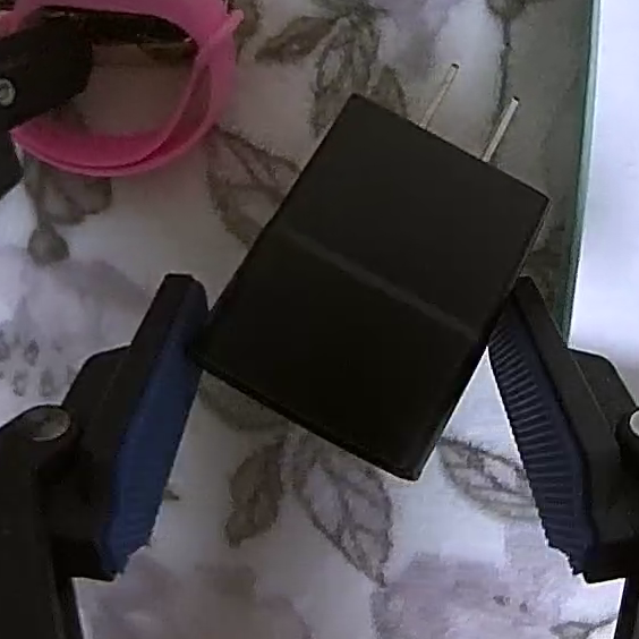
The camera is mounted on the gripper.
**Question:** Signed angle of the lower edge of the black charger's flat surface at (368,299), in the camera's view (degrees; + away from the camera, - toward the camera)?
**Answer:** -4

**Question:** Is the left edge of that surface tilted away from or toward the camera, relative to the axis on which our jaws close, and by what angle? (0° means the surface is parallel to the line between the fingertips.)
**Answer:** Toward by 1°

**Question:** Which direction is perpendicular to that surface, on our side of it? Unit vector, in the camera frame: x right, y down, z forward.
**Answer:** [-0.02, -0.04, -1.00]

